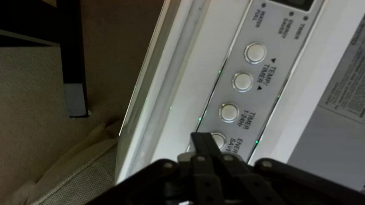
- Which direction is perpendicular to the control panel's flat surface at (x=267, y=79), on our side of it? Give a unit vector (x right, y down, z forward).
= [-0.14, 0.07, -0.99]
